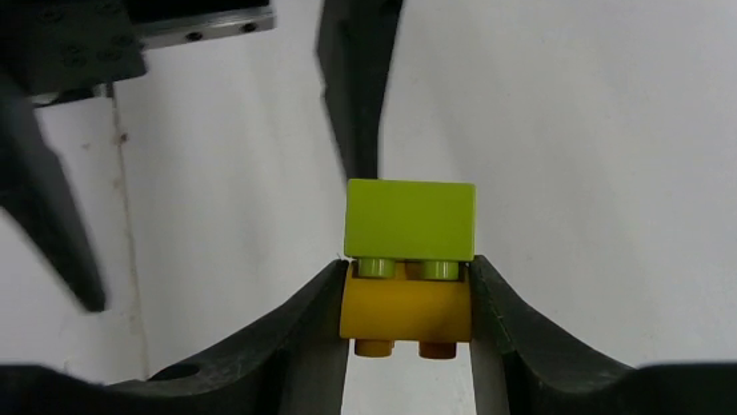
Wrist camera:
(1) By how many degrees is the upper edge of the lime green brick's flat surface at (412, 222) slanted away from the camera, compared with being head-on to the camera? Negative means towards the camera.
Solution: 9
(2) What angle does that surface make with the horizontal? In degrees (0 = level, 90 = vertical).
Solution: 11 deg
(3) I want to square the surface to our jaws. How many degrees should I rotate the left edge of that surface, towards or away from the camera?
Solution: turn it away from the camera by 1 deg
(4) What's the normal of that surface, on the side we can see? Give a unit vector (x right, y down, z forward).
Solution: x=-0.10, y=-0.19, z=-0.98
